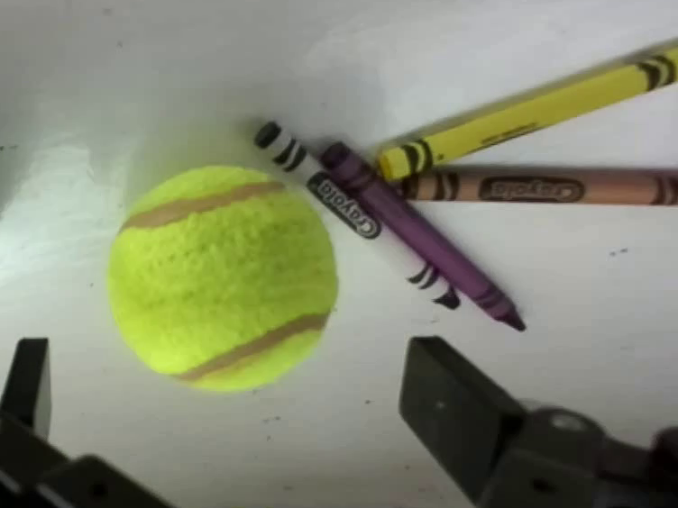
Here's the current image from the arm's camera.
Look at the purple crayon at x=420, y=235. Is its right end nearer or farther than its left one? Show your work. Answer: Ends: right x=524, y=329; left x=326, y=150
Axis, left to right (right, down, forward): [0.64, 0.58, 0.50]
Result: farther
